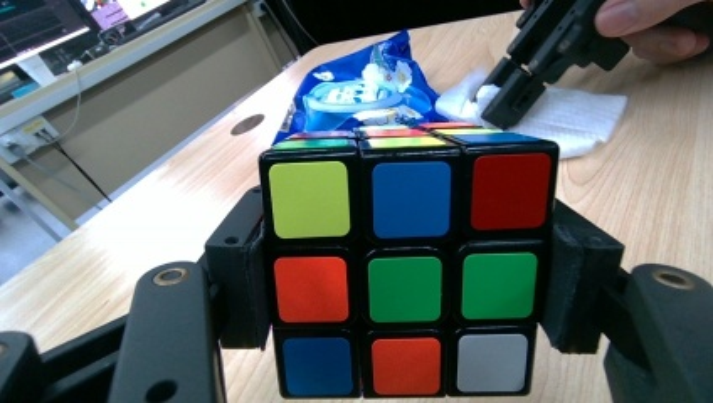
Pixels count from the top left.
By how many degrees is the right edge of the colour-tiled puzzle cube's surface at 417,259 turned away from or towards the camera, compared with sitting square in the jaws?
1° towards the camera
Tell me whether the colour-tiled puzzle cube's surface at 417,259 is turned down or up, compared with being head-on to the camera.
down
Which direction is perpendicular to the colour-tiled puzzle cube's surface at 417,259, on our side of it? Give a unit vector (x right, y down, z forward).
(-0.02, 0.22, -0.97)
